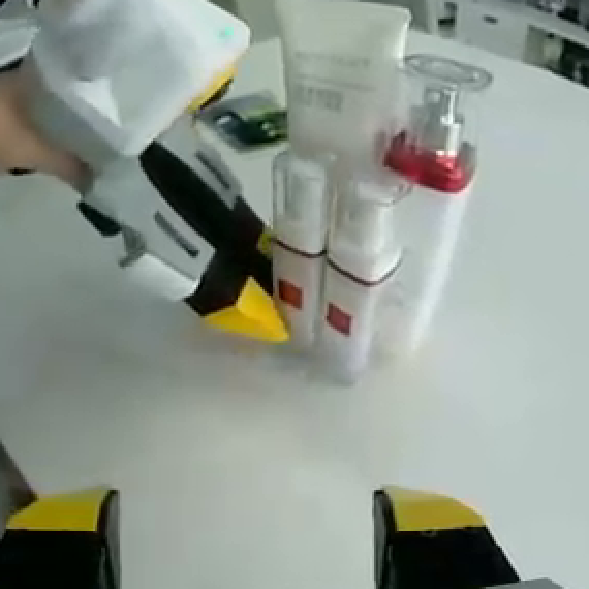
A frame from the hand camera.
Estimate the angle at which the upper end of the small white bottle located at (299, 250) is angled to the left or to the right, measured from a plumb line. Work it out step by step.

Ends: upper (297, 151); lower (300, 350)
Axis, lower to upper (right, down, forward): [-0.01, -0.81, -0.59]
Up: [0.01, -0.70, -0.71]
Result: left by 2°

